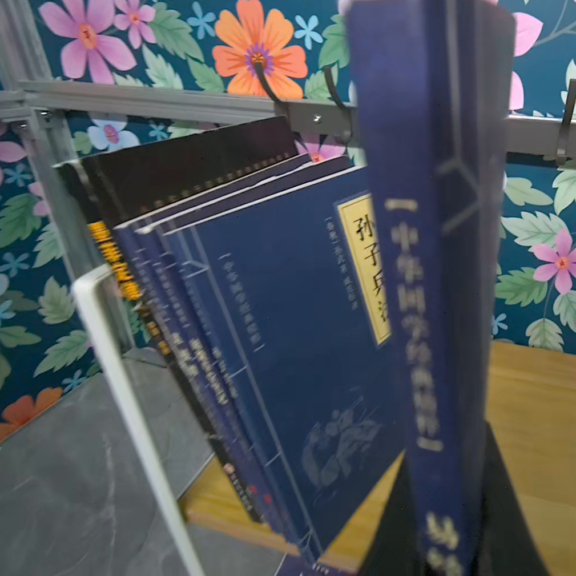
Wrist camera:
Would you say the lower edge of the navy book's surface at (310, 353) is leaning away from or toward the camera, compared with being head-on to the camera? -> Away from the camera.
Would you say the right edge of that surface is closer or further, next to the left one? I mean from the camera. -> Further.
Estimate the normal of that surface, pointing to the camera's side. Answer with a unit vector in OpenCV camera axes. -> x=0.55, y=0.10, z=-0.83
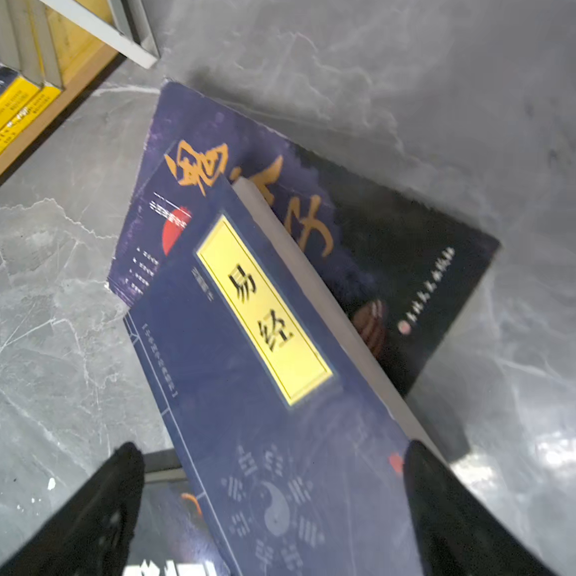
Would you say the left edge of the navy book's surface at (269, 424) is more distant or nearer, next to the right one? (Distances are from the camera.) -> More distant.
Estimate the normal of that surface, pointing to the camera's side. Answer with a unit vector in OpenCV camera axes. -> x=-0.49, y=0.06, z=-0.87
